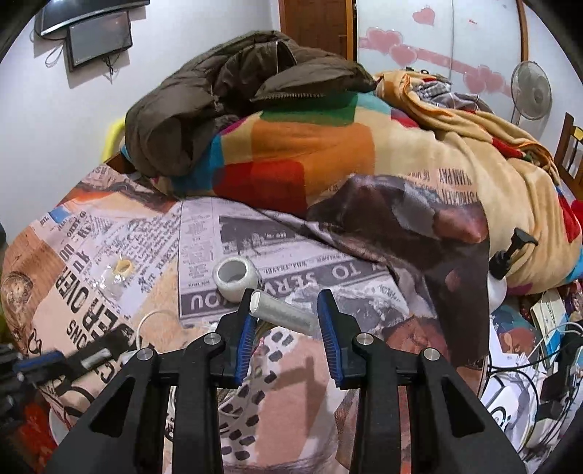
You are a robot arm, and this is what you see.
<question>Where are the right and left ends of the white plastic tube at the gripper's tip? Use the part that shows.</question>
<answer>x=315, y=327 and x=249, y=300</answer>
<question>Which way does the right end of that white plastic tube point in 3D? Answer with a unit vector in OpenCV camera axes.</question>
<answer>(0.65, 0.50, 0.57)</answer>
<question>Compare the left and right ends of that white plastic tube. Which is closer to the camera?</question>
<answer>the left end</answer>
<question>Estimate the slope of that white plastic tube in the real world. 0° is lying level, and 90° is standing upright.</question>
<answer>52°</answer>
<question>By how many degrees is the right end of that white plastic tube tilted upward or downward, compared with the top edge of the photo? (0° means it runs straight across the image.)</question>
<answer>22° downward</answer>
